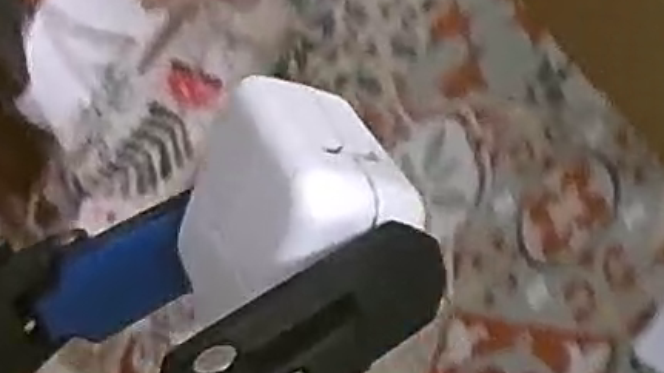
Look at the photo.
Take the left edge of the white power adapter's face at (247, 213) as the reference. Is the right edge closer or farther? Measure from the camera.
Closer.
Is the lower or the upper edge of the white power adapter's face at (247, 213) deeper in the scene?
Upper.
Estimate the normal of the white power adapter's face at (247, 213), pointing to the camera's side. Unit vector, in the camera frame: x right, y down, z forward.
[-0.82, -0.15, -0.56]
